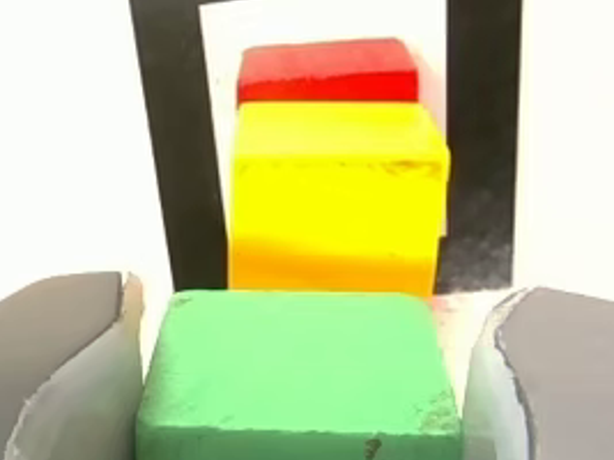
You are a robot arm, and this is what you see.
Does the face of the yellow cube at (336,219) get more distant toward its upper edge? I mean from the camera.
no
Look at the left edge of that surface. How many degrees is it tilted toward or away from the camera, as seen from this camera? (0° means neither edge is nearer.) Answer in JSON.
{"direction": "toward", "degrees": 3}
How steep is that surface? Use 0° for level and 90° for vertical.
2°
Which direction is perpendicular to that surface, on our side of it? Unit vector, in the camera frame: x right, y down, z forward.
[0.02, 0.34, -0.94]
